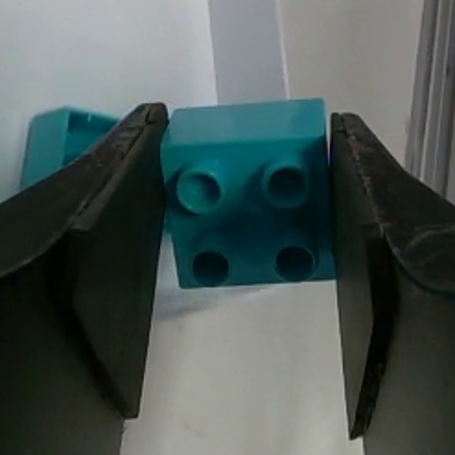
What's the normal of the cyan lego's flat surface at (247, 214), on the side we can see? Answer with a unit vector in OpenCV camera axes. (-0.11, 0.52, -0.85)
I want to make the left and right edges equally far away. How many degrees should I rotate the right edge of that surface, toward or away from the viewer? turn it 5 degrees away from the viewer
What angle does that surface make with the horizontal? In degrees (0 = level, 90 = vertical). 55 degrees
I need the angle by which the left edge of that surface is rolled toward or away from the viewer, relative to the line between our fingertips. 2 degrees away from the viewer
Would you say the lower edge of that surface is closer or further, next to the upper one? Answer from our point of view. further
